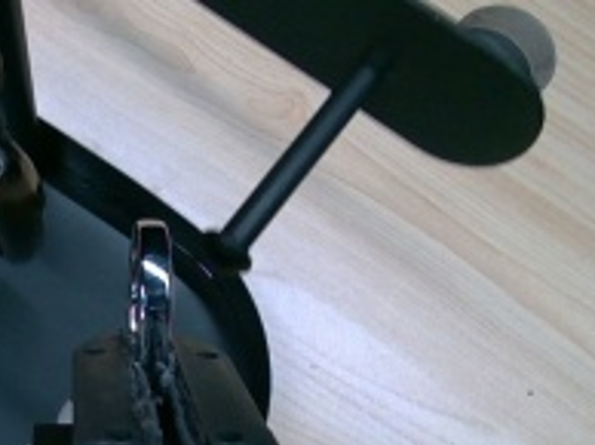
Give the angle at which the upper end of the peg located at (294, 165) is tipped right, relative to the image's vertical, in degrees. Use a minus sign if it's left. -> 39
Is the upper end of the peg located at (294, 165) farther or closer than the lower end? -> farther
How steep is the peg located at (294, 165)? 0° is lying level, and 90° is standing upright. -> 2 deg
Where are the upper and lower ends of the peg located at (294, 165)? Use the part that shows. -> (382, 55) and (217, 261)
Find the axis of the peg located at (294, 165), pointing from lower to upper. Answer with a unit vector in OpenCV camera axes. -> x=0.53, y=-0.70, z=0.47
